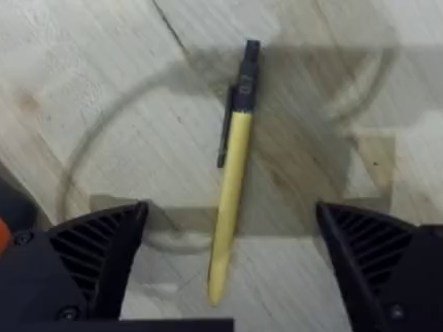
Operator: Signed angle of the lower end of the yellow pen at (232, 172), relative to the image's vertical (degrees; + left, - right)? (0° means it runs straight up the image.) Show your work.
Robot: Ends: lower (215, 304); upper (249, 39)
Result: 7
